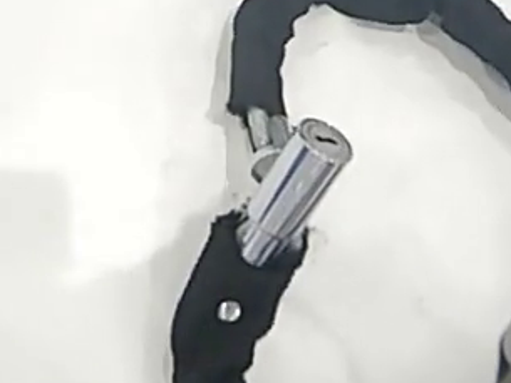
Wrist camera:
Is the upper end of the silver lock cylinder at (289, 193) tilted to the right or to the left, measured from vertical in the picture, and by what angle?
29° right

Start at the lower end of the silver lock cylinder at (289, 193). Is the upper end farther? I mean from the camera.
no

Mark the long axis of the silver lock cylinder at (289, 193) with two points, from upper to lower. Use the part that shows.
(328, 124) and (250, 264)

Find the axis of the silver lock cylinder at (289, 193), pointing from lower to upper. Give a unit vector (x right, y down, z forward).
[0.40, -0.73, -0.56]

